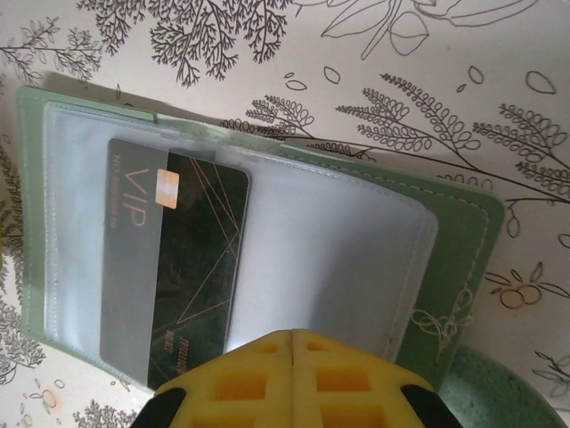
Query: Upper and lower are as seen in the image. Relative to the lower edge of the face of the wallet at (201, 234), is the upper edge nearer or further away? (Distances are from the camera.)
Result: nearer
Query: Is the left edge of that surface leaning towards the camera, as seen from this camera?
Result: nope
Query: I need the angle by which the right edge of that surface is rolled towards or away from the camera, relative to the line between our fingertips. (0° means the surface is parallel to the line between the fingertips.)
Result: 22 degrees towards the camera
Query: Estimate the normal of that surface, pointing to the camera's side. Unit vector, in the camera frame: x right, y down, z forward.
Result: (-0.38, 0.16, -0.91)
